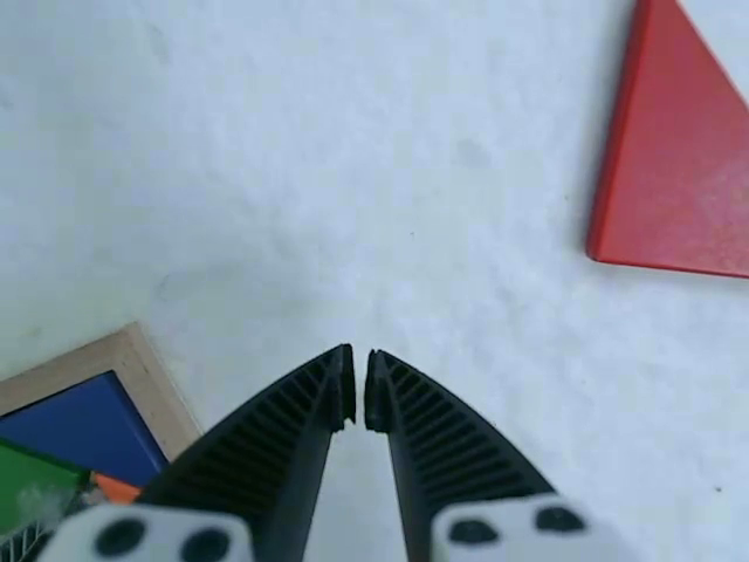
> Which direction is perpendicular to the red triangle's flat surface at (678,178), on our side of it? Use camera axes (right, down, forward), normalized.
x=-0.13, y=0.26, z=-0.96
